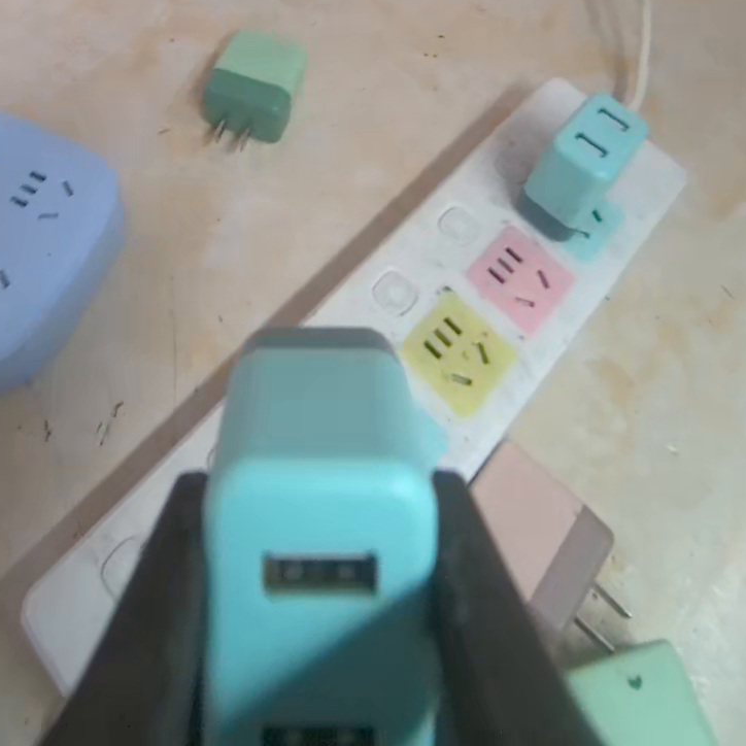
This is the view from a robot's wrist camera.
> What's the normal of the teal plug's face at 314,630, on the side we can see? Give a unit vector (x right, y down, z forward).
(0.07, 0.32, -0.94)
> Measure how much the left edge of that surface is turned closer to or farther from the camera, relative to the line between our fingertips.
Farther by 1 degree
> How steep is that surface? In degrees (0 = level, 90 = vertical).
38 degrees
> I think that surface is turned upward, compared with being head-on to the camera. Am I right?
Nope
